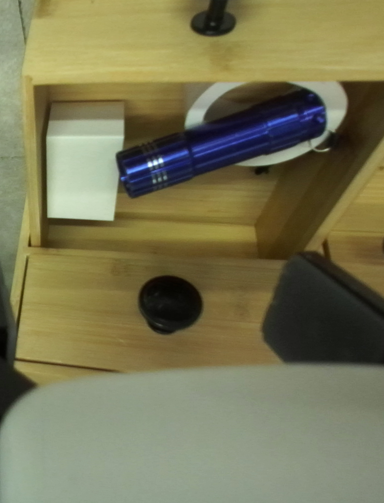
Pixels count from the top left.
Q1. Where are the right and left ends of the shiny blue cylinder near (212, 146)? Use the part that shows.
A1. (324, 108) and (120, 178)

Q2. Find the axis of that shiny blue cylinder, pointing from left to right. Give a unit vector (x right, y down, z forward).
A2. [0.93, -0.31, 0.21]

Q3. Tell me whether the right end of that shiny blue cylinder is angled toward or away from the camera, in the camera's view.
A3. away from the camera

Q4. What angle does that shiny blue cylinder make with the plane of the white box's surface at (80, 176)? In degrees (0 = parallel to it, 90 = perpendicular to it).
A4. 17°

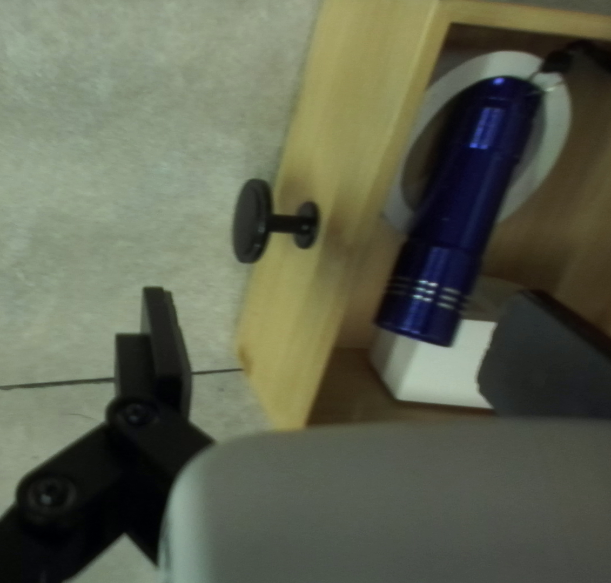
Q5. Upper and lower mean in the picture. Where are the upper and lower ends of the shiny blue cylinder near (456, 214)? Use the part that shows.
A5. (508, 76) and (409, 337)

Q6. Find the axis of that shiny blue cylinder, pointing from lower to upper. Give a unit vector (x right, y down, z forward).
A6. [0.32, -0.94, 0.06]

